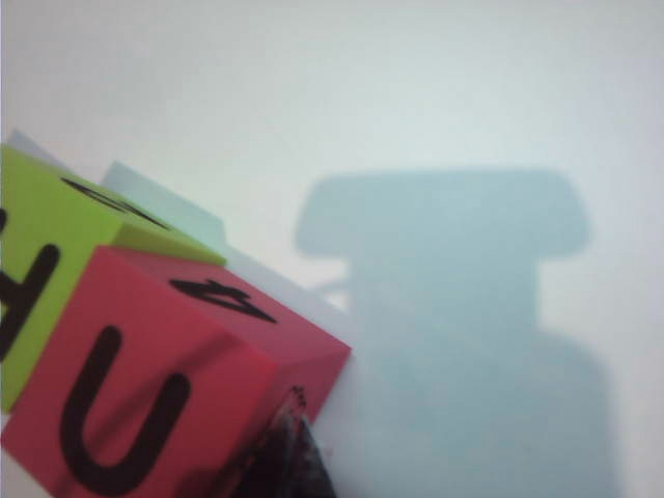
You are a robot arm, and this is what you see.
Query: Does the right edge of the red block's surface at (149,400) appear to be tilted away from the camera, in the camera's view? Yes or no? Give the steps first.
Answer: Normal (right, down, forward): (-0.29, -0.15, -0.94)
Result: No.
